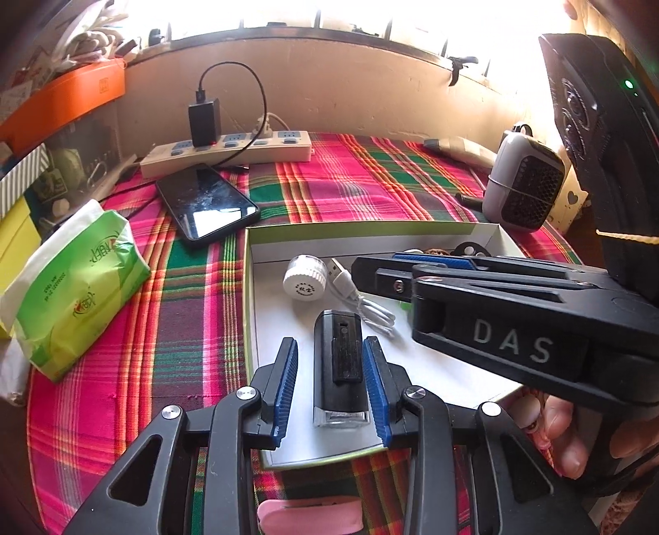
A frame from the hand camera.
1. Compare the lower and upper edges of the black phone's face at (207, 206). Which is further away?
The upper edge
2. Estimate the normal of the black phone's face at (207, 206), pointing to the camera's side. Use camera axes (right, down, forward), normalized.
(0.12, -0.67, -0.73)
